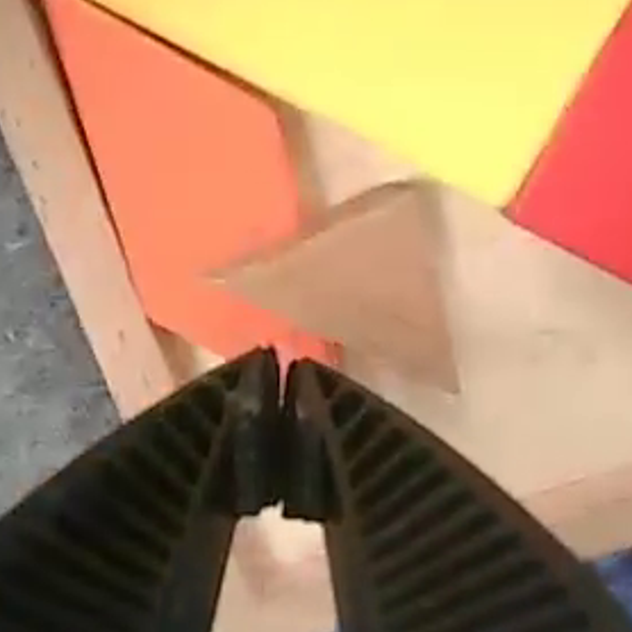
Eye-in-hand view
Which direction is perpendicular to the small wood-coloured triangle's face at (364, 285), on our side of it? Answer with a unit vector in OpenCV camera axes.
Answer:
[0.11, 0.38, -0.92]
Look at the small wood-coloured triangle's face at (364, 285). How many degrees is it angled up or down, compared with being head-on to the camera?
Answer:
21 degrees down
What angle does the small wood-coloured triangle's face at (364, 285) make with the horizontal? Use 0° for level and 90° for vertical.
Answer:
3 degrees
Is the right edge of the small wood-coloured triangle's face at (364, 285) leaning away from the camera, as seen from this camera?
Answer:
Yep
